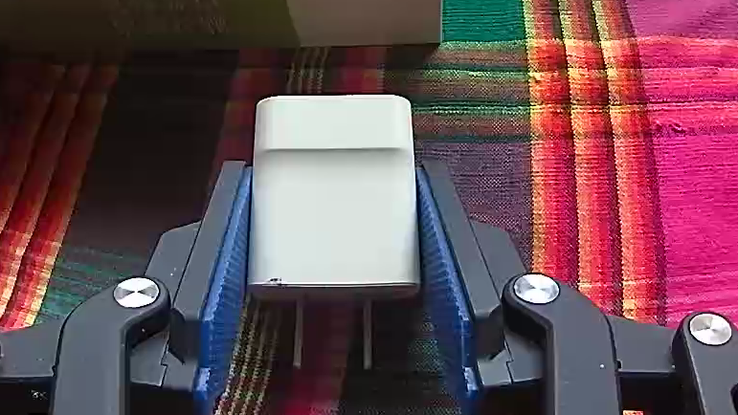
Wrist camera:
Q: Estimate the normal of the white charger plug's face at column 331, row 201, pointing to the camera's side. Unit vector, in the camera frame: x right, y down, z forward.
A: (0.05, -0.28, -0.96)
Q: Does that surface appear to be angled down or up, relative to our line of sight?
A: up
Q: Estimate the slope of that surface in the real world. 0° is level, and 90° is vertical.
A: 10°
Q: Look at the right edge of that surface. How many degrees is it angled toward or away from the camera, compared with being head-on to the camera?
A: 0°
